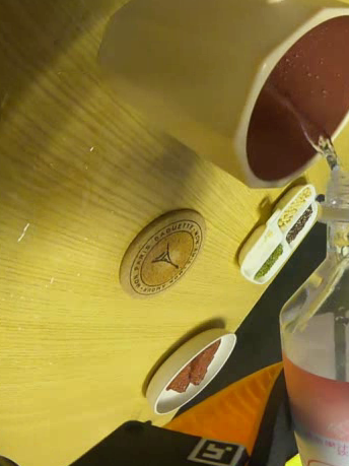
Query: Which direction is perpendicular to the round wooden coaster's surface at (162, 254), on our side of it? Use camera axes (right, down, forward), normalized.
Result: x=0.64, y=0.44, z=-0.63
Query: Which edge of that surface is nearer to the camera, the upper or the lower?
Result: Upper
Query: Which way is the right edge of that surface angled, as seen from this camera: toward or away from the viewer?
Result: Away
